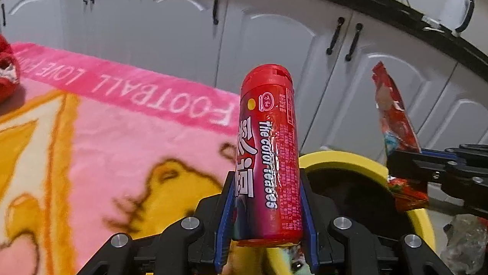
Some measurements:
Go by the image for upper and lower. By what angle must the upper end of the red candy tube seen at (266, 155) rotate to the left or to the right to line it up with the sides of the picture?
turn it to the left by 1 degree

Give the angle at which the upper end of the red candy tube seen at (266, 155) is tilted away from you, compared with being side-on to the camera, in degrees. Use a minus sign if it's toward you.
30

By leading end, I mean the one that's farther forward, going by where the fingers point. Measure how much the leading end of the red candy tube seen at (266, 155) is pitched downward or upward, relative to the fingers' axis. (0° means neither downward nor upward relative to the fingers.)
upward by 41 degrees

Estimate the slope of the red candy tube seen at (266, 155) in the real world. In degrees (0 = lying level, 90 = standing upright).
18 degrees

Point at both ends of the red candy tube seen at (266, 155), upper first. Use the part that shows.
(267, 64) and (264, 246)

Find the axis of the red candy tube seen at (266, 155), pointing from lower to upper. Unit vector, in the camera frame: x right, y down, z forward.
(0.06, -0.86, 0.50)

